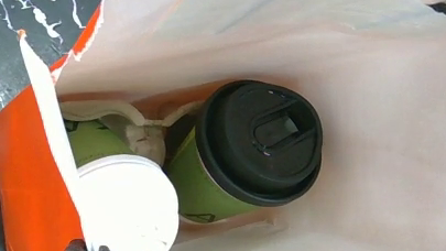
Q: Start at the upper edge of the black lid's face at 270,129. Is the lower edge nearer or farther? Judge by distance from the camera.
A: Nearer.
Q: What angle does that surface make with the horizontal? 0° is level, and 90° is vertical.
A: 8 deg.
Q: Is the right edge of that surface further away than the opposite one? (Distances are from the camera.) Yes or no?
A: Yes.
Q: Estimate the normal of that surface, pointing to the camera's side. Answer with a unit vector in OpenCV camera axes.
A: x=0.46, y=-0.22, z=-0.86
